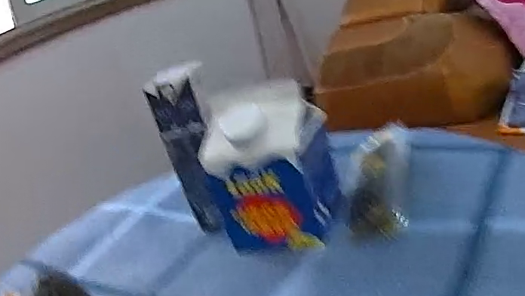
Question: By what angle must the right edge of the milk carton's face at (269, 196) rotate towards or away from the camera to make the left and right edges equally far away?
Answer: turn it away from the camera by 21°

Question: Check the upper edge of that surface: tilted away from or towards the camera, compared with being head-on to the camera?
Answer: towards

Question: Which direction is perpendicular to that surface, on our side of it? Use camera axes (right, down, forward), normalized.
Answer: x=-0.33, y=0.39, z=-0.86

